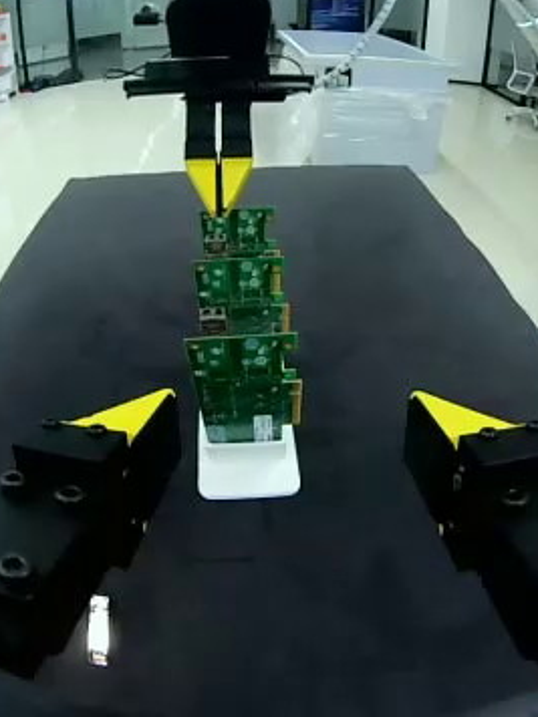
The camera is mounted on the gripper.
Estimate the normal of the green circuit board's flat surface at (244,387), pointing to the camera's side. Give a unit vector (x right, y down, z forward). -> x=0.10, y=0.73, z=-0.68
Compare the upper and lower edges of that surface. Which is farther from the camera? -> The lower edge
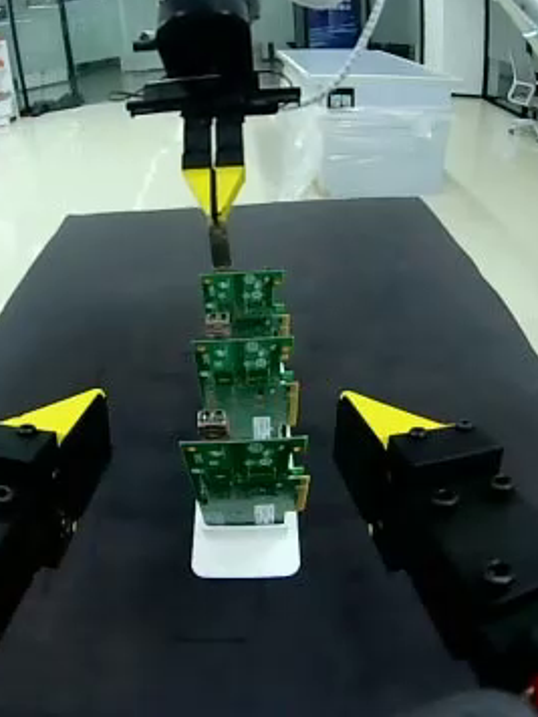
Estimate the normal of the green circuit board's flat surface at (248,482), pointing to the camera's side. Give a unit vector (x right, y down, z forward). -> x=0.08, y=0.70, z=-0.71
